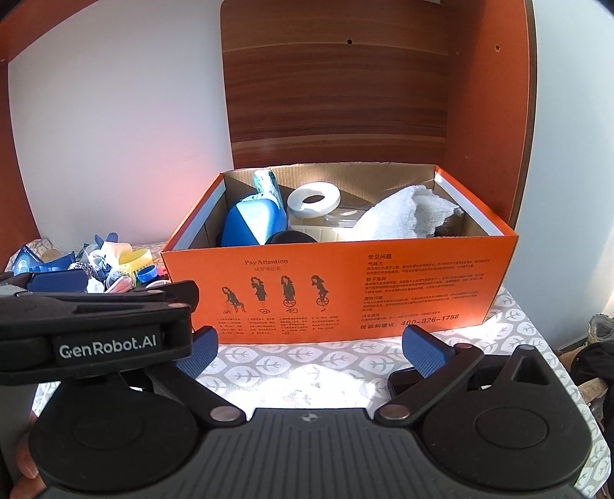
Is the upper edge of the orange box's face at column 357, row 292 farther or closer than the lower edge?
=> closer
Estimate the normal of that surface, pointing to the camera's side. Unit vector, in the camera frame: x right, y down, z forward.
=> (-0.01, 0.54, -0.84)
